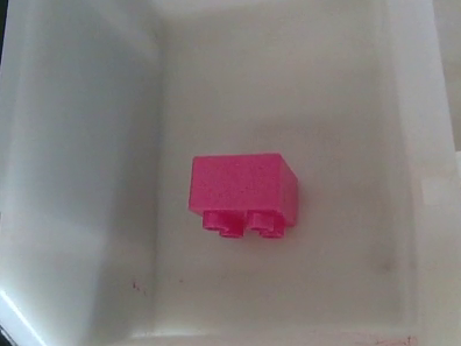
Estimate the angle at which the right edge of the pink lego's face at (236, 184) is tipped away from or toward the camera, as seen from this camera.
toward the camera by 18°
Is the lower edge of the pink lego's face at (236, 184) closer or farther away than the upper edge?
closer
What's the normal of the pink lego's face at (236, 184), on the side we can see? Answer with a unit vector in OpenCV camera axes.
[-0.32, -0.24, -0.92]
